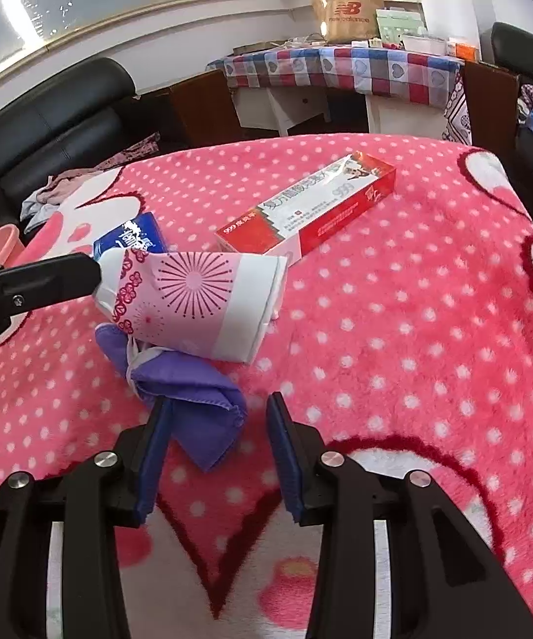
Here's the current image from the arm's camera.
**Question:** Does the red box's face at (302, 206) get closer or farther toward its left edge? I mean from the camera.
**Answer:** Farther.

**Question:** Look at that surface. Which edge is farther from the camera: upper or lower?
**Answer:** Upper.

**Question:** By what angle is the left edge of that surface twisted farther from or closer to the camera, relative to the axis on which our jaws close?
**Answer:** 18 degrees farther.

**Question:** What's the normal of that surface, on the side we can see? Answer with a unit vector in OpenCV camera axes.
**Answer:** [-0.18, -0.53, -0.83]

